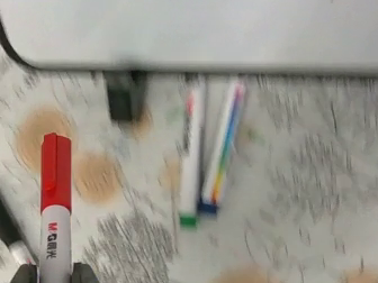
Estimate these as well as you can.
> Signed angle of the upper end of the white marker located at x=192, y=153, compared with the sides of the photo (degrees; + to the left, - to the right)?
-4
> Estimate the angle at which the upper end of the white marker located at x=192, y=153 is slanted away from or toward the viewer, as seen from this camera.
away by 7 degrees
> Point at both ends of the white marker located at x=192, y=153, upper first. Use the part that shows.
x=198, y=76 and x=186, y=227
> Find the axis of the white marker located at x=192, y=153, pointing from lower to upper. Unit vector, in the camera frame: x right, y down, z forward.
[0.06, -0.99, 0.14]
